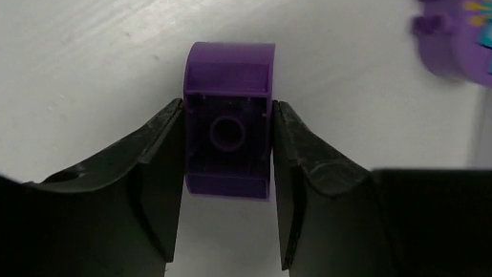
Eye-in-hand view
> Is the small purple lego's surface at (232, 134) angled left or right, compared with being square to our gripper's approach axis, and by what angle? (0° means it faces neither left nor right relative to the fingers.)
Left by 4 degrees.
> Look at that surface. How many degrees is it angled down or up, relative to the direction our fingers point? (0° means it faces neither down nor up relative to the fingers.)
Up by 44 degrees.
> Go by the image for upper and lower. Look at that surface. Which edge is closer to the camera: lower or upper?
The upper edge.
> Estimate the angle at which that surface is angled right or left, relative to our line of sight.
Left by 5 degrees.
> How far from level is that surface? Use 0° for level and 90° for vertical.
10 degrees.
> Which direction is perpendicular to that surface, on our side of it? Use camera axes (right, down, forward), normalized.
x=-0.06, y=0.29, z=-0.95
